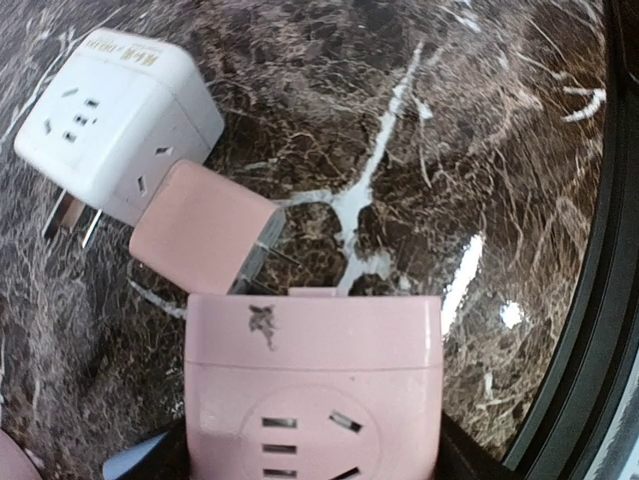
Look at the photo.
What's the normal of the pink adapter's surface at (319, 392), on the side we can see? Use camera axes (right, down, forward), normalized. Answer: [-0.01, -0.17, -0.98]
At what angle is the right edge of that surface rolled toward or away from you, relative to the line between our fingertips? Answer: 1° toward me
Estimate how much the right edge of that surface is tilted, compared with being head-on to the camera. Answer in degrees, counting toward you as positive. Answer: 1
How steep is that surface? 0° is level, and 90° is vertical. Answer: 2°
